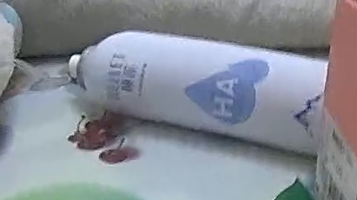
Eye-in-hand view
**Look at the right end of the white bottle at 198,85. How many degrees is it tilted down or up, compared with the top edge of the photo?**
11° down

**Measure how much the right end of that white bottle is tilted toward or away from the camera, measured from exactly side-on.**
28° toward the camera

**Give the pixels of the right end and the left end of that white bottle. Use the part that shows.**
326,113 and 69,64

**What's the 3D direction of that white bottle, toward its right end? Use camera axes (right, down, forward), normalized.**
(0.86, 0.19, -0.47)

